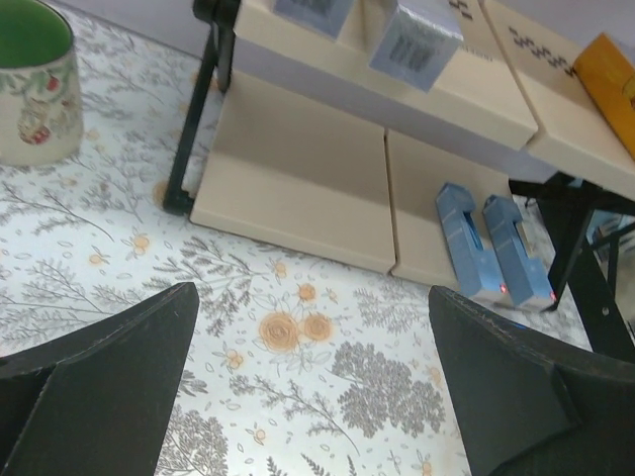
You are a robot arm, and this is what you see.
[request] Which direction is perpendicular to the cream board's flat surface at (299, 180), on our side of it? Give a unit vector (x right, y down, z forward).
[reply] [0.39, -0.53, -0.75]
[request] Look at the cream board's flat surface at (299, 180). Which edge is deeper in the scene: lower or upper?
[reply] the upper edge
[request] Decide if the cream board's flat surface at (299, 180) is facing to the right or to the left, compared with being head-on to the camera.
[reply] to the right
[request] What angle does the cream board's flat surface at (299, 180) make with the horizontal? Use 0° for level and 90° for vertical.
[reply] 1°
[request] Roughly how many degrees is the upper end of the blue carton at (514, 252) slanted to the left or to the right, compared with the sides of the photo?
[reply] 23° to the left
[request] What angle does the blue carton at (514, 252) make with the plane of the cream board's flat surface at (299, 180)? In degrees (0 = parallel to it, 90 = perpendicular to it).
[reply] 4°
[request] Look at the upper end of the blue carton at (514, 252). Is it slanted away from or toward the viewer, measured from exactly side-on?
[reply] away from the viewer
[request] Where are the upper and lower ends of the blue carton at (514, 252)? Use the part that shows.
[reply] (491, 196) and (538, 310)
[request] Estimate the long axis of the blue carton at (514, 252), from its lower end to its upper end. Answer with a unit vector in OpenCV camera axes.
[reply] [-0.04, -0.78, 0.62]
